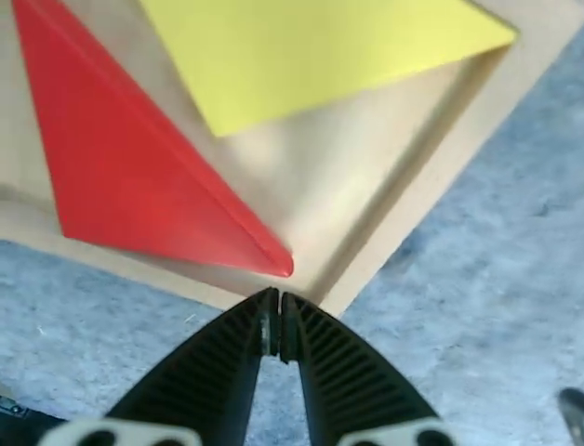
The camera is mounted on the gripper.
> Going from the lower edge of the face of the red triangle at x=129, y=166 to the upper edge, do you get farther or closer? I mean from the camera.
Closer.
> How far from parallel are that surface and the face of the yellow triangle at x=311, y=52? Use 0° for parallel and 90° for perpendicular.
0 deg.
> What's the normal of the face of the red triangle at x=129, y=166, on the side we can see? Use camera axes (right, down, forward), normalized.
[-0.05, 0.63, -0.78]
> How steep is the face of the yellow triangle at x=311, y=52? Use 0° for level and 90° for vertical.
2 deg.
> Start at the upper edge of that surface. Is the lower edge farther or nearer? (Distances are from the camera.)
Farther.
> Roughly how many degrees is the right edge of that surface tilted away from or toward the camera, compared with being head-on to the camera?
0 deg.
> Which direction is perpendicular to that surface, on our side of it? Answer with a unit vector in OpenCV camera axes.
[-0.04, 0.63, -0.78]
